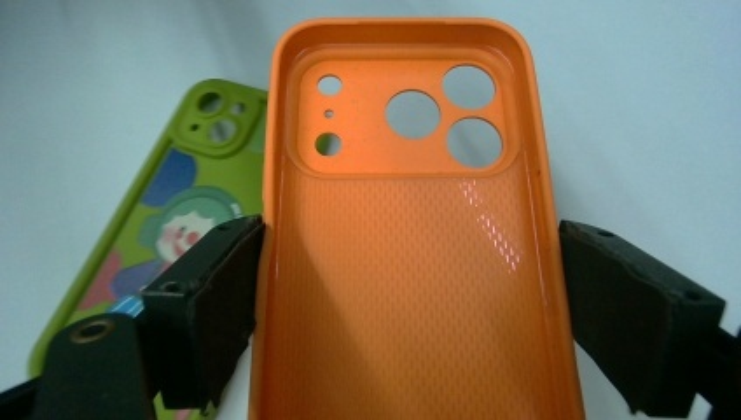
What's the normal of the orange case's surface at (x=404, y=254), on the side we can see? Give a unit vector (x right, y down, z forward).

x=0.01, y=-0.28, z=-0.96

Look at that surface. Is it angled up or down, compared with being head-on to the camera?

up

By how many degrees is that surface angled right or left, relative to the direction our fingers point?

0°

